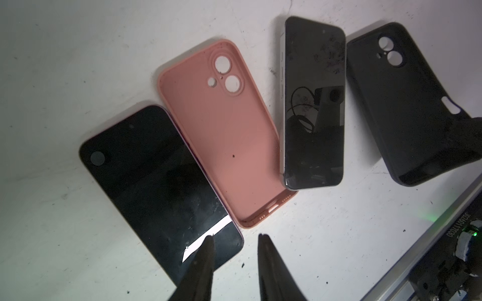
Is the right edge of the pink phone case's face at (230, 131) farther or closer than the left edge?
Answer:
farther
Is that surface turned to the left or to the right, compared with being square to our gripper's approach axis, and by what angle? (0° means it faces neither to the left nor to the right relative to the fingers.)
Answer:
15° right
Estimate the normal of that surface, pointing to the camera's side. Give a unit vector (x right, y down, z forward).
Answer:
[0.27, 0.07, -0.96]
